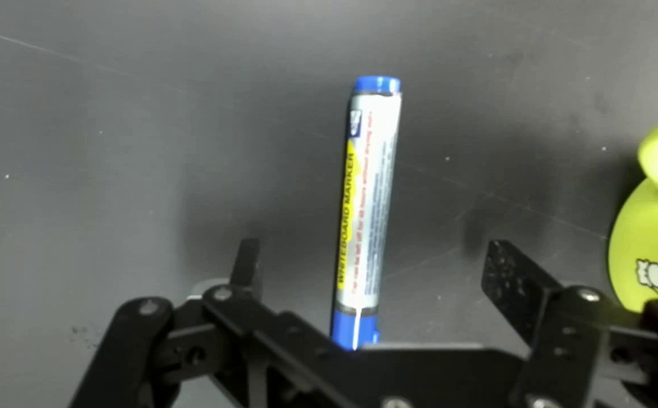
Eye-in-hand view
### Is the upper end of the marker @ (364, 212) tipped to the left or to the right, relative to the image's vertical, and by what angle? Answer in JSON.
{"direction": "right", "degrees": 6}

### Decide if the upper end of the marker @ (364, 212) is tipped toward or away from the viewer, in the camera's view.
Toward.

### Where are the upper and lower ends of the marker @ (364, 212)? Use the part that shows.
(378, 76) and (351, 349)

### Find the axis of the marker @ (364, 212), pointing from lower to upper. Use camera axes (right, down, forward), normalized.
[0.08, -0.98, -0.19]

